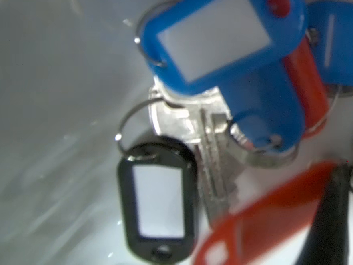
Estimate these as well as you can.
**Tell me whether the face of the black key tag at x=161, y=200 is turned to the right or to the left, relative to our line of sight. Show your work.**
Normal (right, down, forward): (-0.38, 0.53, -0.75)
Result: To the left.

